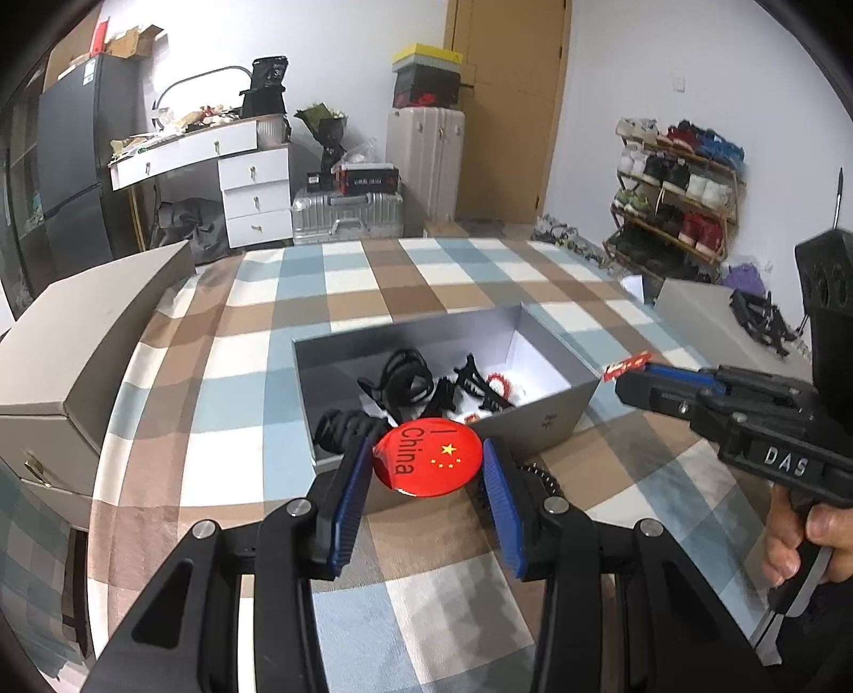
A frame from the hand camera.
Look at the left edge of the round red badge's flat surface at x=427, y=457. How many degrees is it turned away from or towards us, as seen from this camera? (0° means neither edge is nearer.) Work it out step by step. Normal (right, down, forward): [-0.07, -0.80, -0.59]
Result: 5 degrees away
